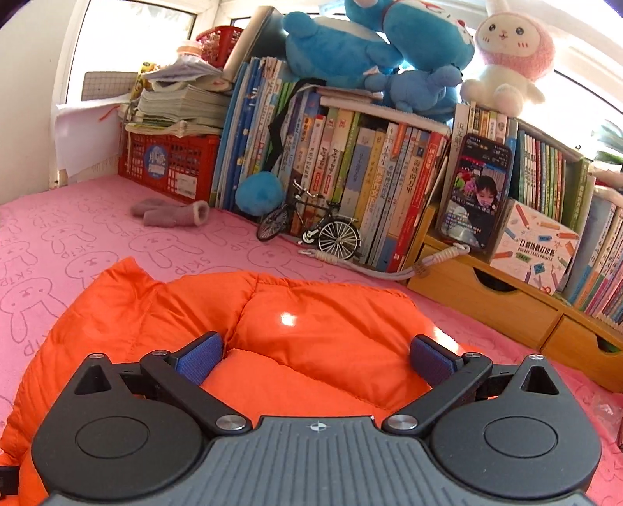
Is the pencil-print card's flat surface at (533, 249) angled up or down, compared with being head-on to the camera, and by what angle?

15° down

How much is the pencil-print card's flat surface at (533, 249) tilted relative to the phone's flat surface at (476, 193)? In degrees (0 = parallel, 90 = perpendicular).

18°

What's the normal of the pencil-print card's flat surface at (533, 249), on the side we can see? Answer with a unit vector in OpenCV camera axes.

(-0.42, 0.27, -0.87)

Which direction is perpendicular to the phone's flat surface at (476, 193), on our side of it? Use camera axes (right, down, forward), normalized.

(-0.39, -0.04, -0.92)

